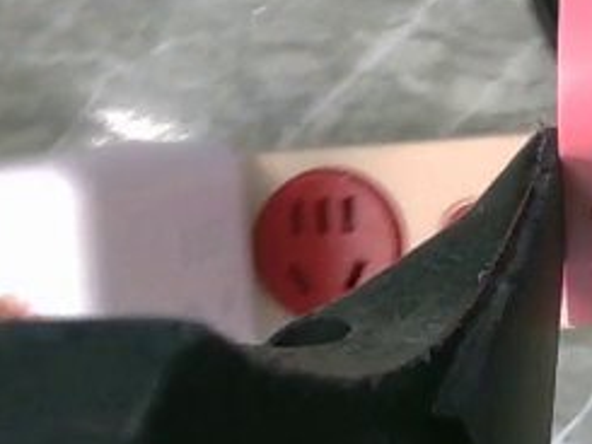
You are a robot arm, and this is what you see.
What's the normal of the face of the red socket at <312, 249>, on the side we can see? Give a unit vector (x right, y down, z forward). [-0.44, 0.11, -0.89]
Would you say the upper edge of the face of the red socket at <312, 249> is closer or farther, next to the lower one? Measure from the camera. Closer
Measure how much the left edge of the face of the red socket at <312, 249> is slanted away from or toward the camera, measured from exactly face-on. 25 deg away
